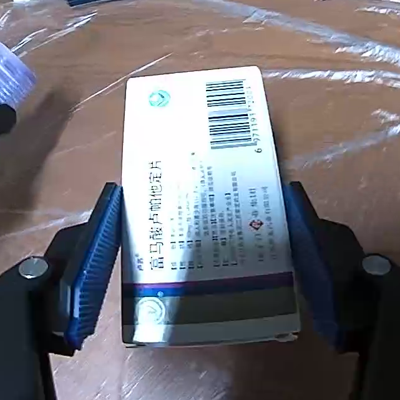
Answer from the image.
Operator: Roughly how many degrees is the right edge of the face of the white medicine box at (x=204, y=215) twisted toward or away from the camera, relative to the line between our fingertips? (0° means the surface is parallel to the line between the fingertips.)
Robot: toward the camera by 4°
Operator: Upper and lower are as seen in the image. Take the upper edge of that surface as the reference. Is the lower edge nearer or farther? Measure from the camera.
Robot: nearer
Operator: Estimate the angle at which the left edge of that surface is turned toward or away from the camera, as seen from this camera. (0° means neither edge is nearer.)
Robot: away from the camera by 4°
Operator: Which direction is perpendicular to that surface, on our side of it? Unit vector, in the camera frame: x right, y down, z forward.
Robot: [-0.08, -0.33, -0.94]
